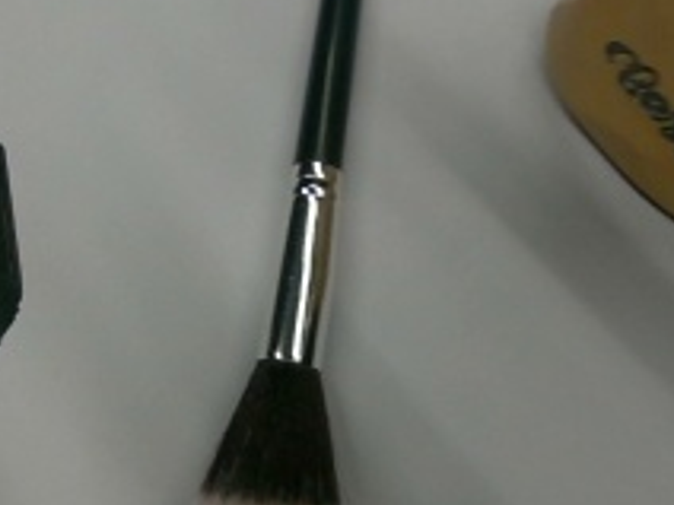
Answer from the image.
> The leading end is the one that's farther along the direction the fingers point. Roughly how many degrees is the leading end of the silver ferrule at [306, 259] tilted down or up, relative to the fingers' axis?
40° up
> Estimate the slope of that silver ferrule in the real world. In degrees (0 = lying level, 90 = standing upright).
4°
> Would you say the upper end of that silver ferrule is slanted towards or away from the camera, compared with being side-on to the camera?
away
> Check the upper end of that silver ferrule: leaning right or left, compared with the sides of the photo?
right
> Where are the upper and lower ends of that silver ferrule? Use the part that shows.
[322, 163] and [289, 361]
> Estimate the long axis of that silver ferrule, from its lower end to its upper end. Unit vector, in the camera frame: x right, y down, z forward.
x=0.13, y=-0.91, z=0.40
